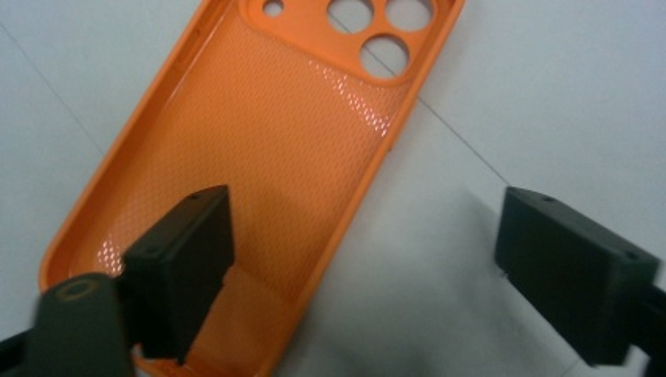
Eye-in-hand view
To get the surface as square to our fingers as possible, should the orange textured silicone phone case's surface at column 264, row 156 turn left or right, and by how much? Turn it 1° right.
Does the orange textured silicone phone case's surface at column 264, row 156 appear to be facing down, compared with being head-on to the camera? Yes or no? No.
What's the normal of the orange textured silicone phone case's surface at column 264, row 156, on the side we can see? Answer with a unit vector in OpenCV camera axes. (0.00, -0.16, -0.99)
